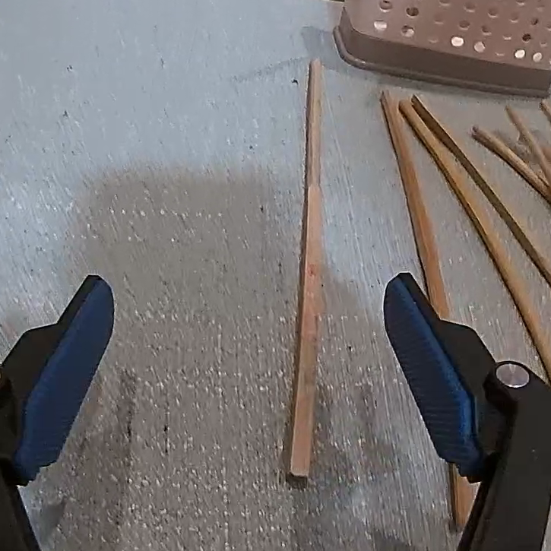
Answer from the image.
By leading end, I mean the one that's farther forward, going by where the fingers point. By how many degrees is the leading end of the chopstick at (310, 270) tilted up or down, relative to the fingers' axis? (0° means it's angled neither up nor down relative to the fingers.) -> Up by 27°
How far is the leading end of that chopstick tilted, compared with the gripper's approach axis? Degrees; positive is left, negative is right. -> -7
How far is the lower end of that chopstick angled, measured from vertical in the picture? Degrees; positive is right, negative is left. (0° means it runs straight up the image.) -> -2
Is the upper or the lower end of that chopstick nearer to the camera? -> Lower
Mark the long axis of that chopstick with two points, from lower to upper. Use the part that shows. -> (298, 479) and (313, 59)
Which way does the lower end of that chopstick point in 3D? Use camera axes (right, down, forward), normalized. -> [-0.07, 0.82, -0.56]
